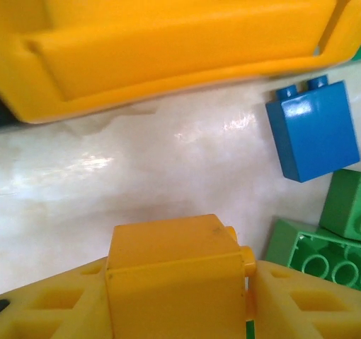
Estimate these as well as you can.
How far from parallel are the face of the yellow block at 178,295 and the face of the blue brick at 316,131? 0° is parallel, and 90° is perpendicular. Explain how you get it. Normal (right, down, forward): (0.09, 0.18, -0.98)
Other normal: (0.12, 0.13, -0.98)
Result: 3°.
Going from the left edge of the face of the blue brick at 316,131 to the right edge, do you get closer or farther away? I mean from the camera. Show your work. Normal (right, down, forward): (0.12, 0.13, -0.98)
Result: Farther away.
